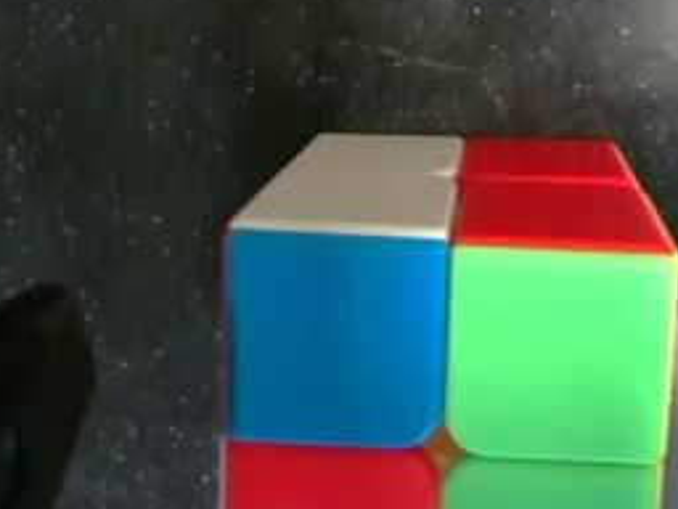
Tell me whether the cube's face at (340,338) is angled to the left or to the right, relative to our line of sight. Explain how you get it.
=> Normal (right, down, forward): (-0.21, 0.27, -0.94)
Result: left
